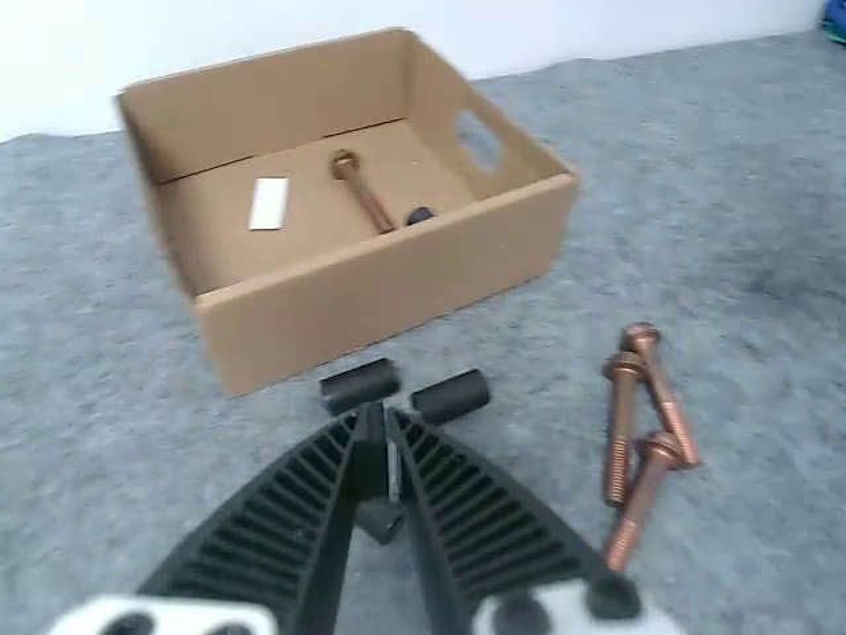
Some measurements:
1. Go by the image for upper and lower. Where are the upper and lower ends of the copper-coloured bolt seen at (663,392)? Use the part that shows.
(634,323) and (694,465)
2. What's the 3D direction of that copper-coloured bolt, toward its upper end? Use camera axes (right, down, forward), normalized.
x=-0.10, y=-0.77, z=0.63
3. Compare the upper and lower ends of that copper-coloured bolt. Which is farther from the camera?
The upper end.
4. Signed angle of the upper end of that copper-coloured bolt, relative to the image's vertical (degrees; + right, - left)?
-23
